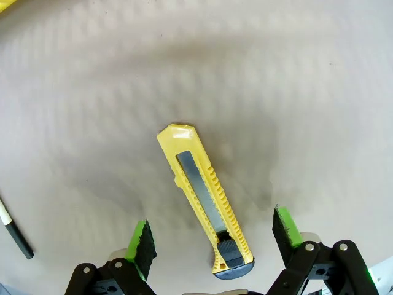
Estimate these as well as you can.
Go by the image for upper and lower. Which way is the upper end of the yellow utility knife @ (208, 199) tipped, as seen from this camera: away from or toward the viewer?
toward the viewer

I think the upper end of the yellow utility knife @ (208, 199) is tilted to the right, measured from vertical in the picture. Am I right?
no

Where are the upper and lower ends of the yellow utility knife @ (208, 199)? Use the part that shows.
(173, 123) and (243, 275)

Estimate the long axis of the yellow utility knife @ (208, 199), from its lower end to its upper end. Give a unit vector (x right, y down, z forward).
(-0.38, -0.87, -0.31)

